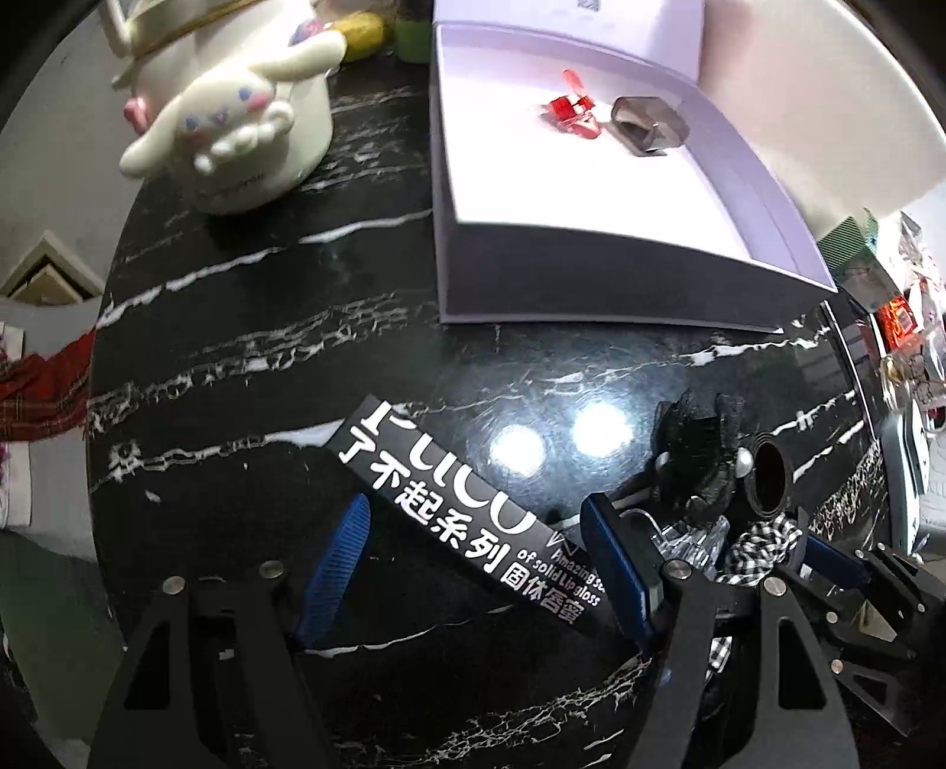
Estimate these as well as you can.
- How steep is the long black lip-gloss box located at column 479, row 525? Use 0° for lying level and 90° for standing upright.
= 2°
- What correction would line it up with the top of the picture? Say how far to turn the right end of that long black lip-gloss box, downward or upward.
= turn it upward by 38°
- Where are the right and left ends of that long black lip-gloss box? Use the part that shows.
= column 617, row 622 and column 349, row 415
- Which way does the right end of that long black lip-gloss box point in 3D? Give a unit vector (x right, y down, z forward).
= (0.77, 0.63, -0.07)
